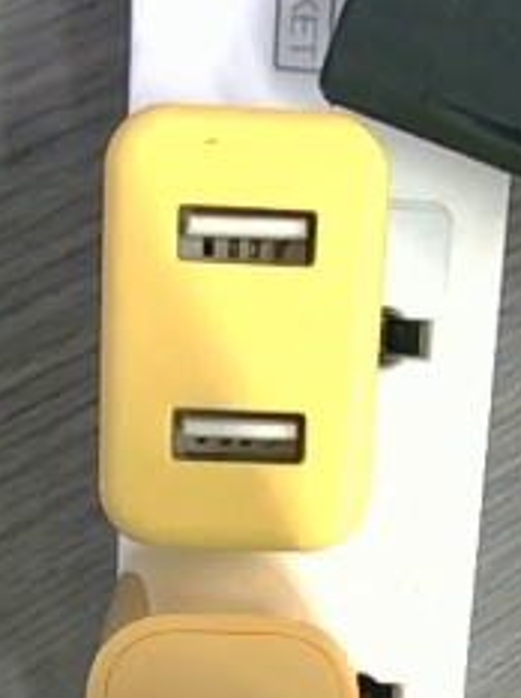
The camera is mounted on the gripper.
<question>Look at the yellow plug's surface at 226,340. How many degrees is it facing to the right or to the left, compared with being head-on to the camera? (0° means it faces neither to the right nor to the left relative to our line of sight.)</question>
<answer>1 degree left</answer>
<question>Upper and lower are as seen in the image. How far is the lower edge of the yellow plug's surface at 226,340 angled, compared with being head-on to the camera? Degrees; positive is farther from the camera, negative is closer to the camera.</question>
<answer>1</answer>
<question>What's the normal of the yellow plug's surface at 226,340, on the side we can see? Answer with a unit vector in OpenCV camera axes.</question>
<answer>x=0.00, y=0.03, z=-1.00</answer>
